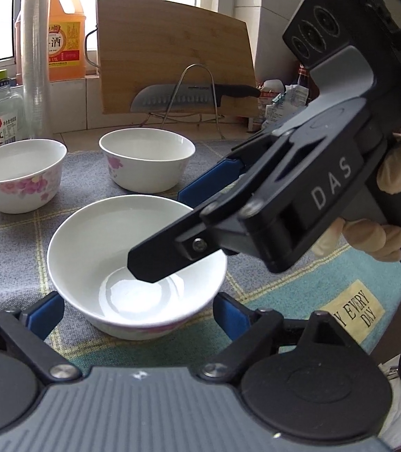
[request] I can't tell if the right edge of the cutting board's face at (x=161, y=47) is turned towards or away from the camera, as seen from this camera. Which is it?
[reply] Away from the camera.
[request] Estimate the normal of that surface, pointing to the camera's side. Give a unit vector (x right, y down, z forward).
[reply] [0.56, 0.25, -0.79]
